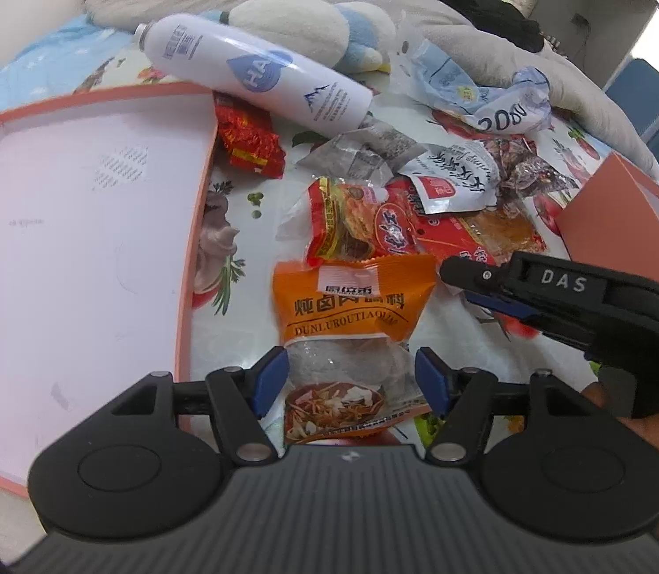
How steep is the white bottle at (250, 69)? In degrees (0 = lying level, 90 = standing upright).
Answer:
16°
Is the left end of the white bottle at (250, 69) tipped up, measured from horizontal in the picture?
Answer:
Yep
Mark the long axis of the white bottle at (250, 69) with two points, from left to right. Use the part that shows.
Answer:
(136, 30) and (360, 123)
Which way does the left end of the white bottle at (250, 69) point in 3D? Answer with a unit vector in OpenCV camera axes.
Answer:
x=-0.88, y=-0.35, z=-0.33
